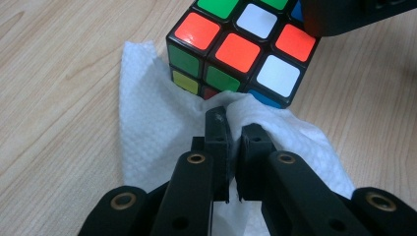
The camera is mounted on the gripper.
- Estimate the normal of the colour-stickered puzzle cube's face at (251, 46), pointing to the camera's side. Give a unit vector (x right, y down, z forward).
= x=0.07, y=-0.27, z=-0.96
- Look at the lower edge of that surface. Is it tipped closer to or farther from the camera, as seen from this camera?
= Closer
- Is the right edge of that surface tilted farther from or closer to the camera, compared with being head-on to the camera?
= Farther
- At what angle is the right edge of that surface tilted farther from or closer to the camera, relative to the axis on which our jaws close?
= Farther by 4 degrees
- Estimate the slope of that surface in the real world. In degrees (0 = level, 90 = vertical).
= 2 degrees
